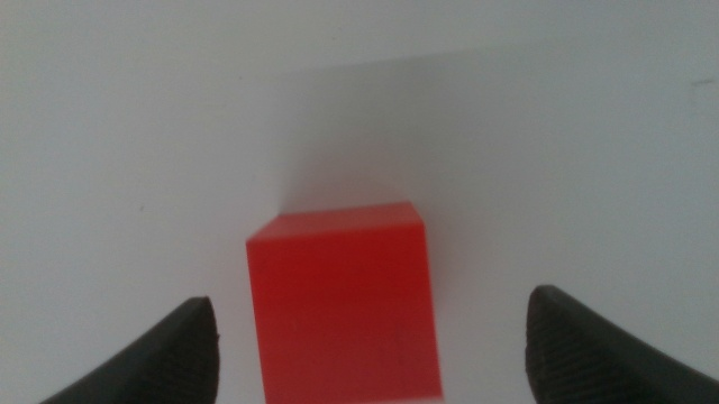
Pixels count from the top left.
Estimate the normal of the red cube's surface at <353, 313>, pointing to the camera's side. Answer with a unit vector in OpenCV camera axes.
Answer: x=-0.05, y=0.08, z=-1.00
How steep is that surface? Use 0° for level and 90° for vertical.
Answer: 1 degree
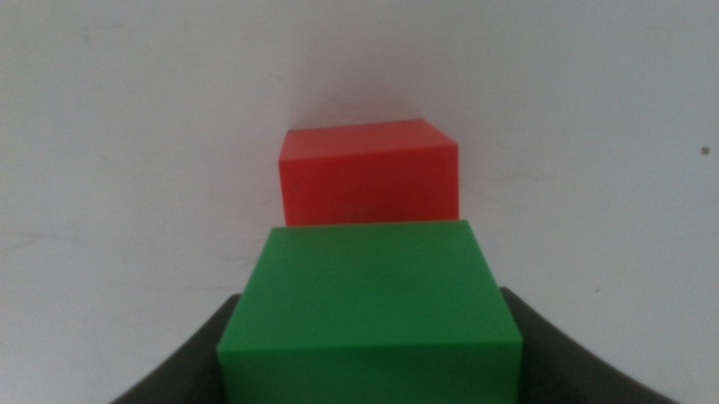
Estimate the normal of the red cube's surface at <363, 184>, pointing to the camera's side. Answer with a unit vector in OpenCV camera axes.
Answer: x=0.13, y=0.35, z=-0.93
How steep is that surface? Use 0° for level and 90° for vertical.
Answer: 6 degrees
